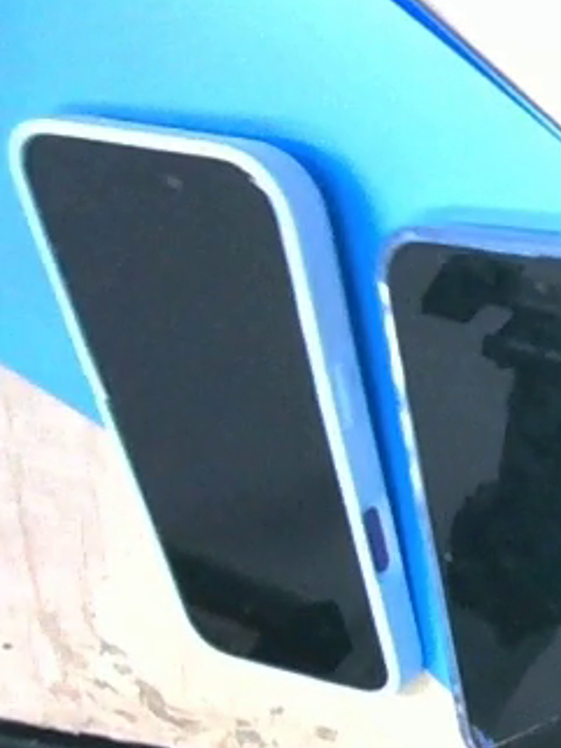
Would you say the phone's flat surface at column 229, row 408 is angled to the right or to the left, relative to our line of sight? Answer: To the left.
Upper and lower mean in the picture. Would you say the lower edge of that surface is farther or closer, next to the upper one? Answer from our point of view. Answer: Farther.
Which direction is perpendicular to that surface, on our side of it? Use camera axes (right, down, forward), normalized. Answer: (-0.71, 0.33, -0.62)
